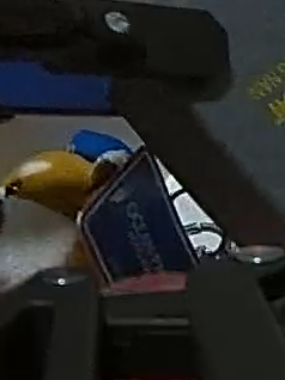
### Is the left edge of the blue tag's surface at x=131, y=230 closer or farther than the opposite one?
closer

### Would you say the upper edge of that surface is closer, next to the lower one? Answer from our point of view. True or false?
true

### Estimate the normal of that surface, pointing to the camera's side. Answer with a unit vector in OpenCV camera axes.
x=0.68, y=0.14, z=-0.72

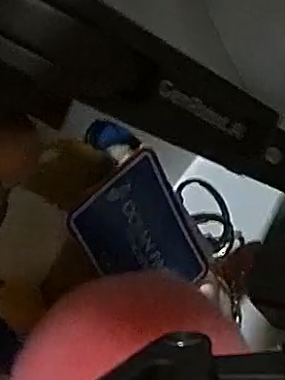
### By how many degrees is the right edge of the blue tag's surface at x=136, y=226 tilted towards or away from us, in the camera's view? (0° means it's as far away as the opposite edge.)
away by 34 degrees

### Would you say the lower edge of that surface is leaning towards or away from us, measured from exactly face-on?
away

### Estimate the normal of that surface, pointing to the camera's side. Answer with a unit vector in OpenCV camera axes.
x=0.55, y=0.19, z=-0.81

